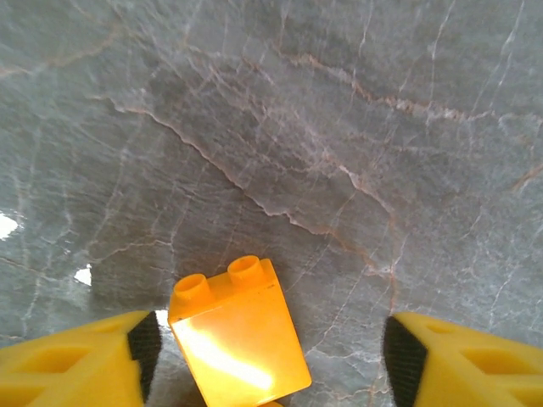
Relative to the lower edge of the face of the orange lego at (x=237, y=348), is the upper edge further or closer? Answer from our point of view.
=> Closer.
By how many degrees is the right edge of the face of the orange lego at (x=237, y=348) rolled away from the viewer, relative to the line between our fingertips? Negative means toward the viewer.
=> 11
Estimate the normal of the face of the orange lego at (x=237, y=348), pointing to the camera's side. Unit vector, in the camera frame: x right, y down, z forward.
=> x=0.18, y=0.24, z=-0.95
